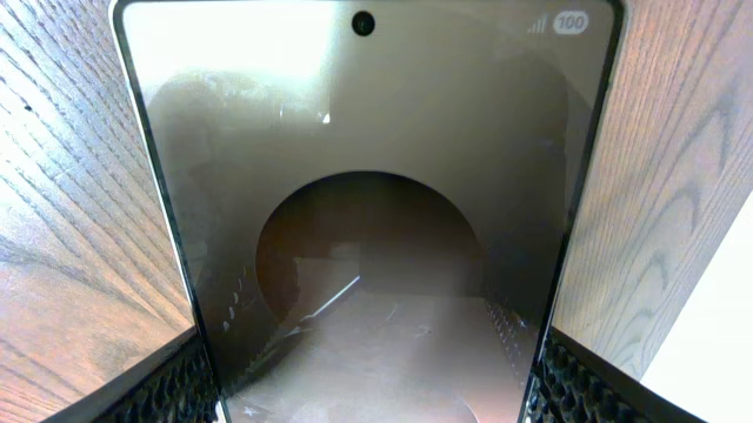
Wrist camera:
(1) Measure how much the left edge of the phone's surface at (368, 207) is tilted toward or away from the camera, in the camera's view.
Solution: 3 degrees away
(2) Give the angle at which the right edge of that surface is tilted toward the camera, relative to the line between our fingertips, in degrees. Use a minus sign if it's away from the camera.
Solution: 1
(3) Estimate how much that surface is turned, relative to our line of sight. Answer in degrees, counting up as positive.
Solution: -24
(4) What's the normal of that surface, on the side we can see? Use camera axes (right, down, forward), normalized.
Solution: (-0.03, 0.42, -0.91)
